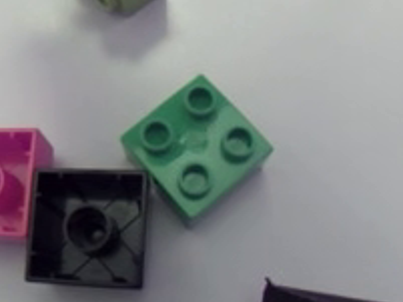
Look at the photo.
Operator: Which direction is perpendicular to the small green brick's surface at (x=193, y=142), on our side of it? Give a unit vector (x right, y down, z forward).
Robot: [0.07, -0.27, -0.96]
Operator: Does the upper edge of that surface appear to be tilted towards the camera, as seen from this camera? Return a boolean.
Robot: false
